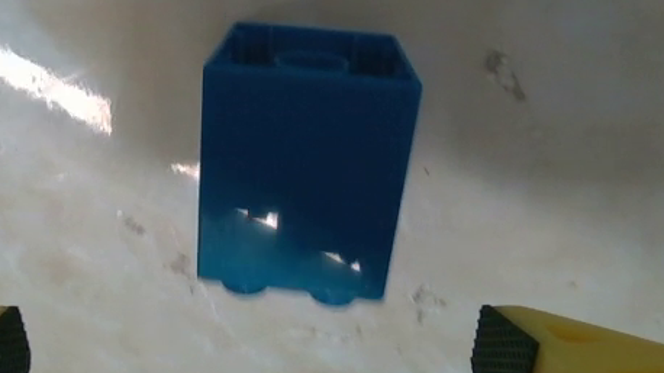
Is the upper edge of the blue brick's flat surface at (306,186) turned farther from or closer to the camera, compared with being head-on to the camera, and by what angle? closer by 27°
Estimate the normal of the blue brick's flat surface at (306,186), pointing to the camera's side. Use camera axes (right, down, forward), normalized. [0.01, 0.45, -0.89]
